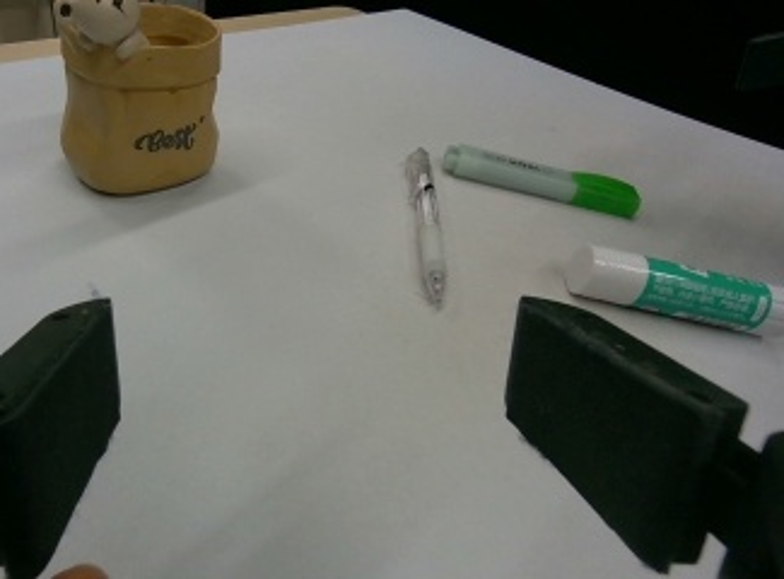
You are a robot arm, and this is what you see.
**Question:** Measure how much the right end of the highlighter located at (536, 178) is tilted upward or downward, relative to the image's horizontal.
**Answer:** down by 13 degrees

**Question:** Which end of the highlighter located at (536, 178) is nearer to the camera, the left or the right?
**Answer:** left

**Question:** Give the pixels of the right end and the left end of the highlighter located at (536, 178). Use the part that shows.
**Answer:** (640, 202) and (444, 157)

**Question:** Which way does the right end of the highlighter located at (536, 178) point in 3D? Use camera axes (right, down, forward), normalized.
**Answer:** (0.96, 0.25, 0.13)

